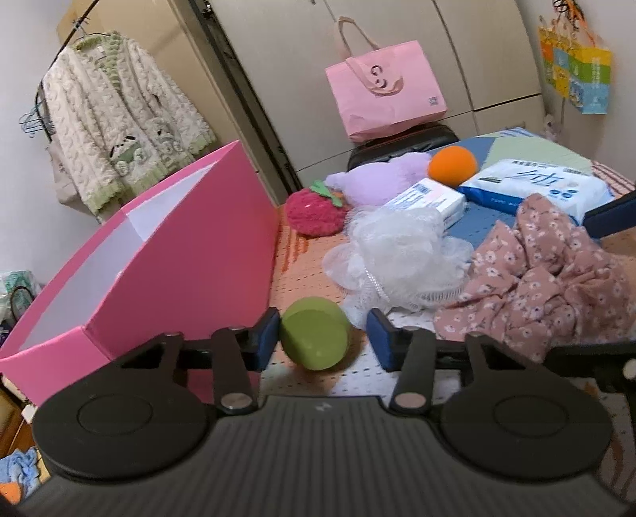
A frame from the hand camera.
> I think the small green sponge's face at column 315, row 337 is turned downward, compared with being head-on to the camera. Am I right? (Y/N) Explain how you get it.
Normal (right, down, forward): (-0.05, 0.17, -0.98)
Result: Y
